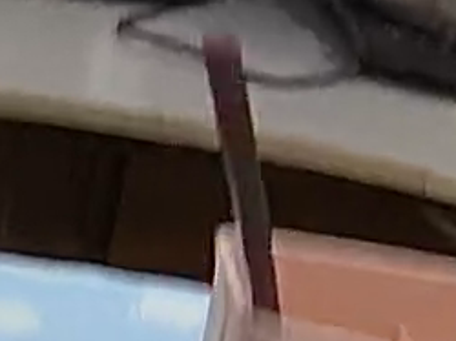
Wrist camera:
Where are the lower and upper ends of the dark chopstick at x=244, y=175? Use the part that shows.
x=268, y=315 and x=217, y=36
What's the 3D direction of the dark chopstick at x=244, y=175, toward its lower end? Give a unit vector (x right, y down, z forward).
[0.14, 0.81, 0.57]
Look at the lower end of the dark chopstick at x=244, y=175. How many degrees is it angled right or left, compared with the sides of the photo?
right by 10°
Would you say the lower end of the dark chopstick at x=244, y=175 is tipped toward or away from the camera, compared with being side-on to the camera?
away
